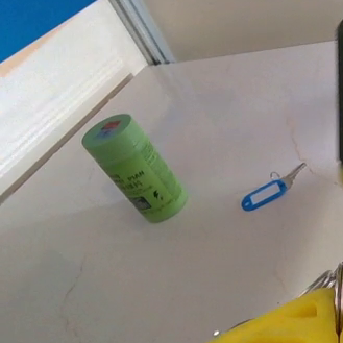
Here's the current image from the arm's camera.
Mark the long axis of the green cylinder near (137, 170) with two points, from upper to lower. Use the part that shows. (99, 121) and (173, 216)
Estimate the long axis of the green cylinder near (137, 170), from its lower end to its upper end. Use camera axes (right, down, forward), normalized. (-0.49, -0.73, -0.48)
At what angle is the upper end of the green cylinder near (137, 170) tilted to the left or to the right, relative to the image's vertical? left by 38 deg
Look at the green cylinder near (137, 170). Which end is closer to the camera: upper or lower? upper
